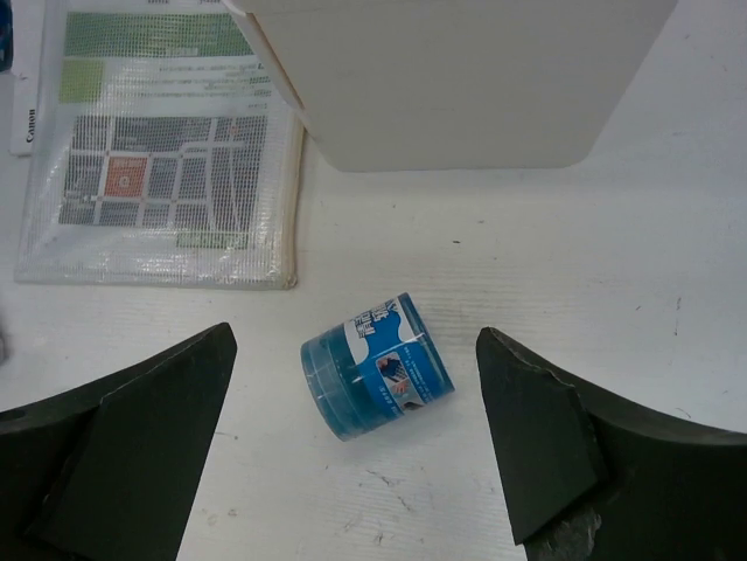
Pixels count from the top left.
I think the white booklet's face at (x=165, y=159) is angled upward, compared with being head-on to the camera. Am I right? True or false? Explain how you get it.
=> Normal (right, down, forward): x=-0.19, y=-0.15, z=-0.97
Result: True.
